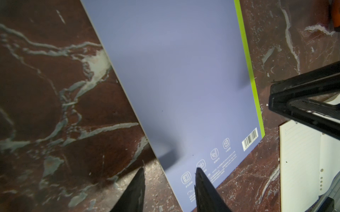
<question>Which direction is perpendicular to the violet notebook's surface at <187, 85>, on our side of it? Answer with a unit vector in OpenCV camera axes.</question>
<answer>[0.40, 0.09, -0.91]</answer>
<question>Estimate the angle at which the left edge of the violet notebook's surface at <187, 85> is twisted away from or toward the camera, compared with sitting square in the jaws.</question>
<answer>23° toward the camera</answer>
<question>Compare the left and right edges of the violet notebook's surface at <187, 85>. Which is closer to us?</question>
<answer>the left edge</answer>
